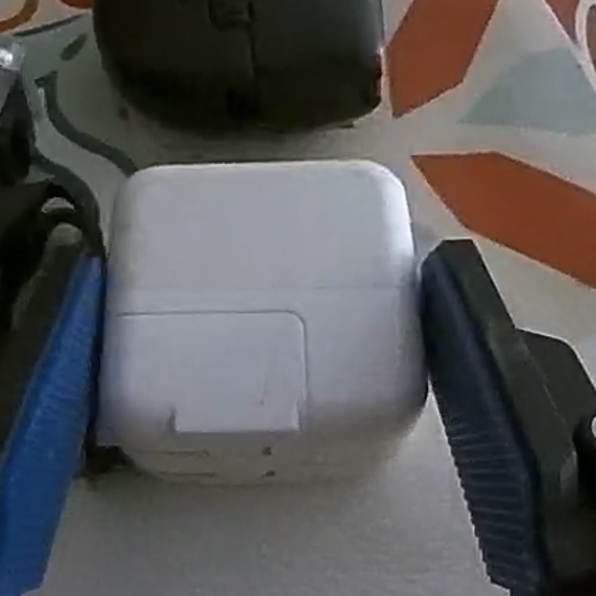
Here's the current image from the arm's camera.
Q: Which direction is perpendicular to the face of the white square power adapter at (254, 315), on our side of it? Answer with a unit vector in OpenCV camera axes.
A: [0.02, -0.39, -0.92]
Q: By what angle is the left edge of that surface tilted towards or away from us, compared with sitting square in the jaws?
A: 1° away
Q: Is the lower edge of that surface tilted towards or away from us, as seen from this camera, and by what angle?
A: 22° towards
